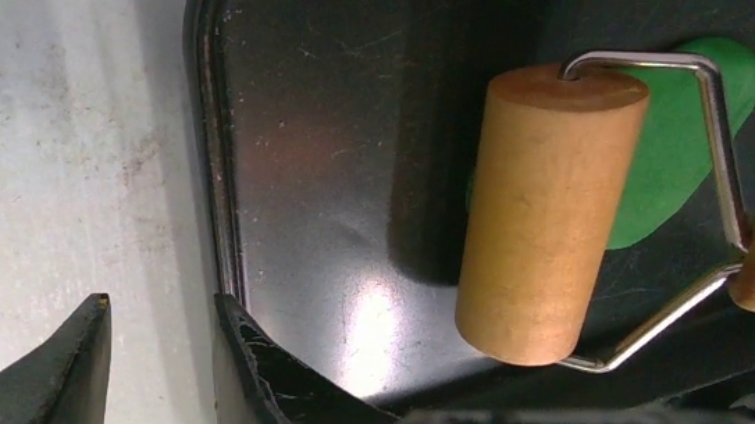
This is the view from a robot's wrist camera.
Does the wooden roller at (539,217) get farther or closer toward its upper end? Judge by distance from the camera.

Closer.

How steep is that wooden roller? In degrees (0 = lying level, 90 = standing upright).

5°.

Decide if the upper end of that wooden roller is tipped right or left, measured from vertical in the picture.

Right.

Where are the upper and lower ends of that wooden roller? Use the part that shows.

(564,64) and (514,363)

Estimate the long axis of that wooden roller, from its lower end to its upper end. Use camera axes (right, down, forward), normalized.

(0.02, -0.89, -0.45)

